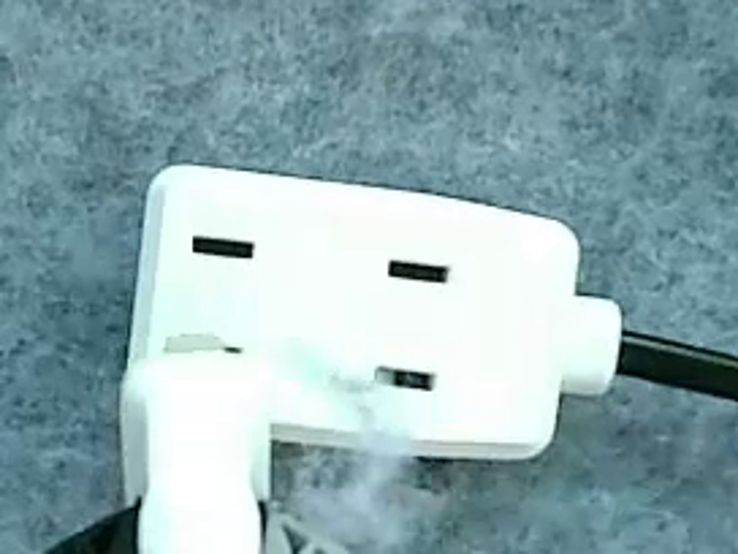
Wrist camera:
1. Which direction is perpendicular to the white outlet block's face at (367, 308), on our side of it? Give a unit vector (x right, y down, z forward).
(0.20, 0.02, -0.98)
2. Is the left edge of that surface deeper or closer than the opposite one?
Closer
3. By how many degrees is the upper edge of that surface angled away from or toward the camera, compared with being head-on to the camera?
Toward the camera by 2 degrees
